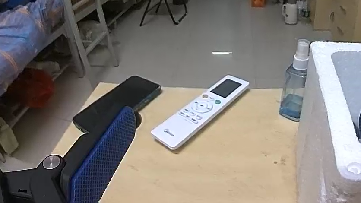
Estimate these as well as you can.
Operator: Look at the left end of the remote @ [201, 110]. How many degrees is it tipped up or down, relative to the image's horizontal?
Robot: down by 39 deg
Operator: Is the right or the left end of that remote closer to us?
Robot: the left end
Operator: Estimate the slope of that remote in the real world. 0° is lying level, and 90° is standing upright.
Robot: 0 deg
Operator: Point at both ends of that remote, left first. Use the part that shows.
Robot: [159, 144] and [243, 76]
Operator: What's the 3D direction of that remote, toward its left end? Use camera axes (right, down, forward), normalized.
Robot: x=-0.70, y=0.50, z=-0.51
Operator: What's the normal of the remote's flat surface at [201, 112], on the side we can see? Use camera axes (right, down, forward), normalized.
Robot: x=-0.09, y=-0.76, z=-0.64
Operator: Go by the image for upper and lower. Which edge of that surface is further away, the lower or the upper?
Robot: the upper edge
